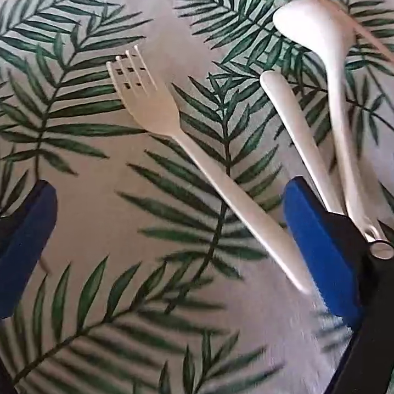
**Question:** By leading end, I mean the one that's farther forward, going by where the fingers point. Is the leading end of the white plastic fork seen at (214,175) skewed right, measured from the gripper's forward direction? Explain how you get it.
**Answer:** Ends: upper (111,59); lower (319,288)
Axis, lower to upper (right, down, forward): [-0.63, -0.74, 0.22]
Fingers: [-0.08, -0.54, 0.84]
Result: No

